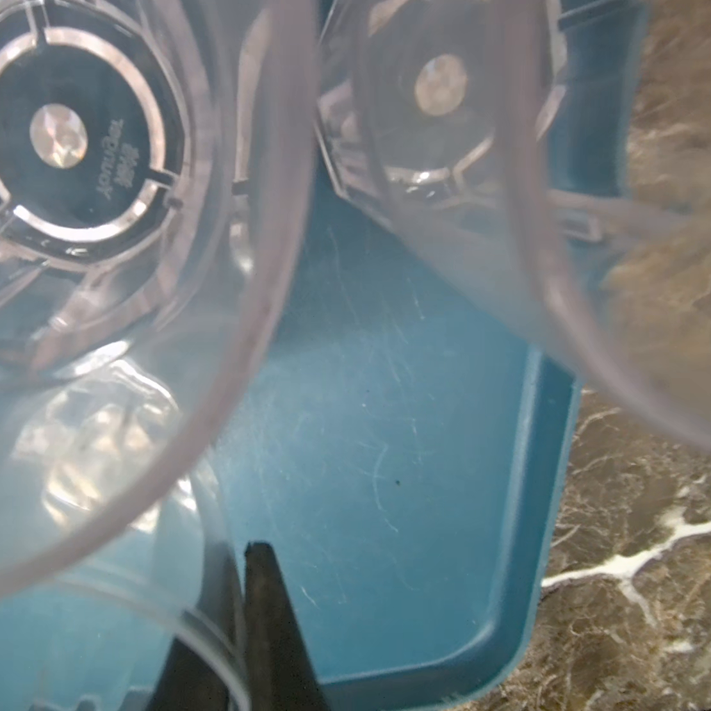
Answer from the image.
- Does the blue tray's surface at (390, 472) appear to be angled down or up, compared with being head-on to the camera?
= Down.
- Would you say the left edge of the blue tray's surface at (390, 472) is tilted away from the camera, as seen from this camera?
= No.
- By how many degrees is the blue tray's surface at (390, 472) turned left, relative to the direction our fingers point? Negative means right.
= -5
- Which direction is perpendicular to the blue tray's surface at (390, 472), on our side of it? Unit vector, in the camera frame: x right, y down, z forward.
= [0.32, 0.41, -0.85]
